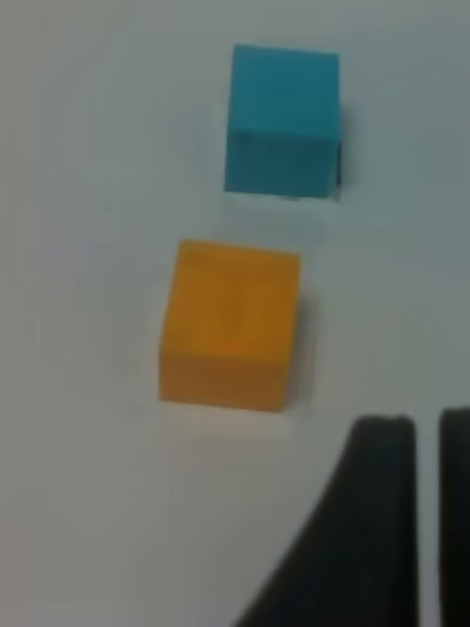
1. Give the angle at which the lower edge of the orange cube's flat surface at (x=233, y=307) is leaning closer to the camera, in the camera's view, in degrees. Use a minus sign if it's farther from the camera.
27
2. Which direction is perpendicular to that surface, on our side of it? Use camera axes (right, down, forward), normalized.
x=0.03, y=-0.45, z=-0.89
